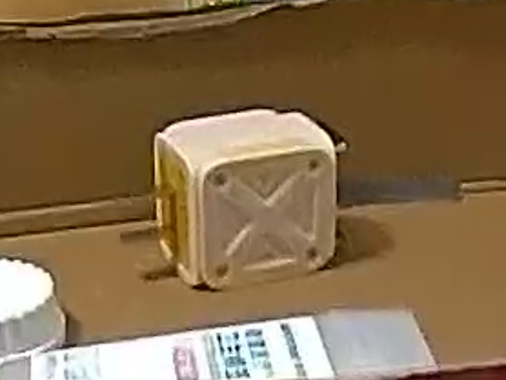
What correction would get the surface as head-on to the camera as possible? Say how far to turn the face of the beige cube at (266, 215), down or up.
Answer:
turn it up by 24 degrees
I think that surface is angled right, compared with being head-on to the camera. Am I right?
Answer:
yes
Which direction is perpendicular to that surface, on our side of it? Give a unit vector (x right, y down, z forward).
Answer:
(0.40, 0.36, -0.85)
